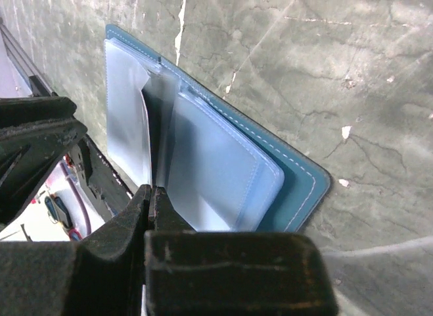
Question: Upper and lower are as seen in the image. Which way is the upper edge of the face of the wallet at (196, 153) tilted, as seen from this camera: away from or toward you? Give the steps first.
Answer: Normal (right, down, forward): x=-0.72, y=0.30, z=-0.63
Result: Toward me.

